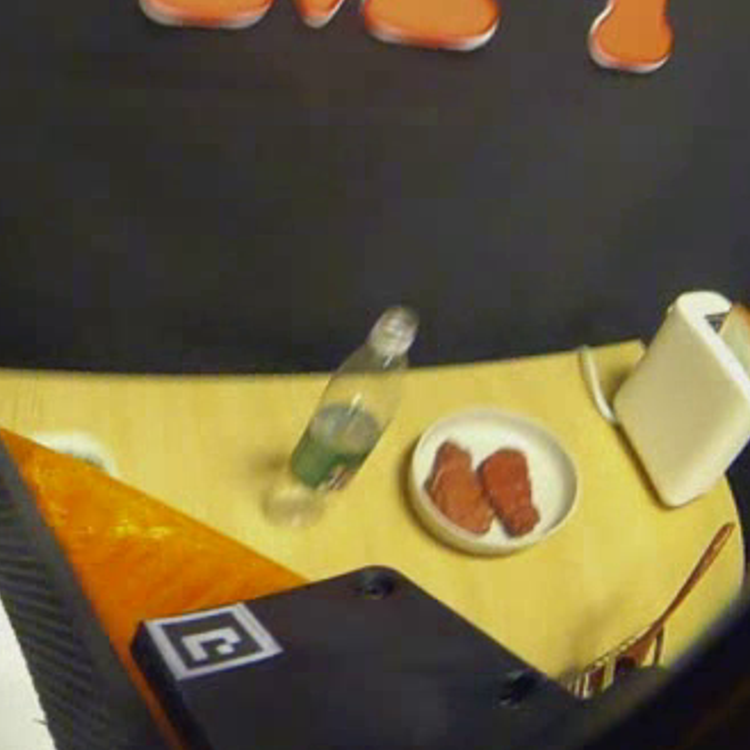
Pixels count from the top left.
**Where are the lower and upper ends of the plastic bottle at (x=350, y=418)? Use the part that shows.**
(x=280, y=522) and (x=407, y=308)

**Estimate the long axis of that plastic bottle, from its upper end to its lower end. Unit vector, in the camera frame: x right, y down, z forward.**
[-0.37, 0.77, 0.52]

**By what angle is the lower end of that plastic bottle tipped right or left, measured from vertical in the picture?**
left by 31 deg

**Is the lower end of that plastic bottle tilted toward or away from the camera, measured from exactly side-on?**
away from the camera

